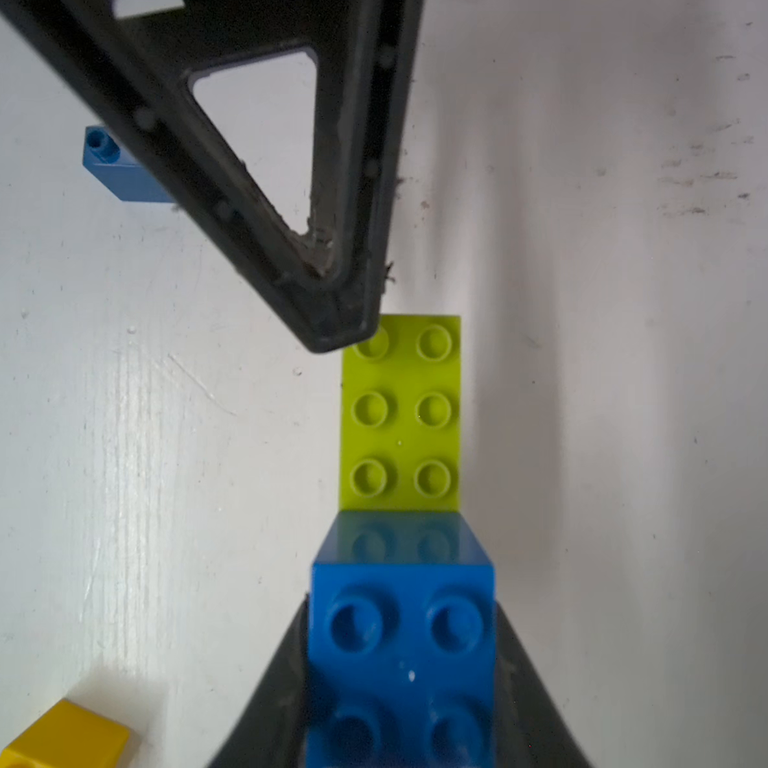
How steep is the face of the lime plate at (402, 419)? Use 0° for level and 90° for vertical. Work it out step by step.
Normal (right, down, forward): (-0.03, -0.09, -1.00)
Up: (0.05, -0.11, -0.99)
Result: 5°
